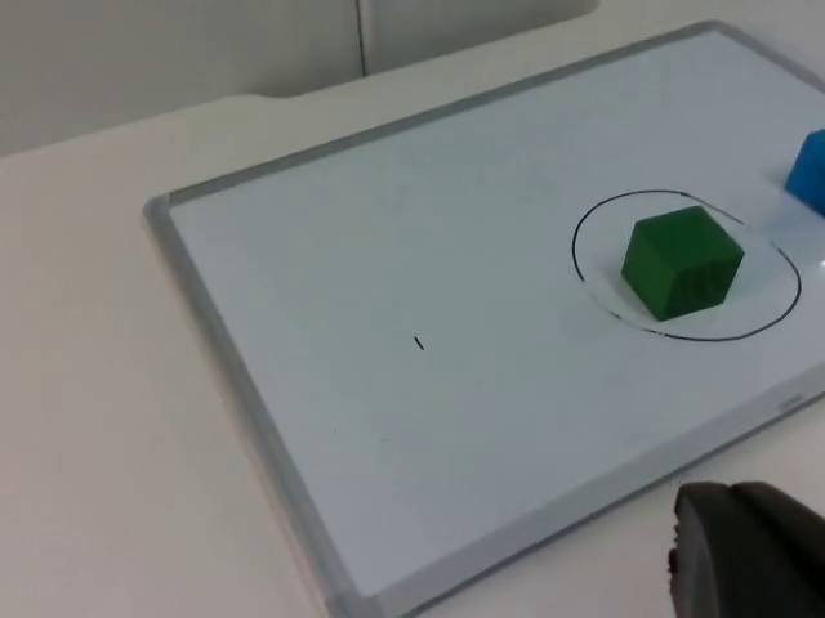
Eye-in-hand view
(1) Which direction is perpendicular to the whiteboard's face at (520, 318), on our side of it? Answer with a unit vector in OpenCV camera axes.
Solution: (-0.03, -0.69, -0.72)
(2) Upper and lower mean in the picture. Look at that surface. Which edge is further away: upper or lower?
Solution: The upper edge
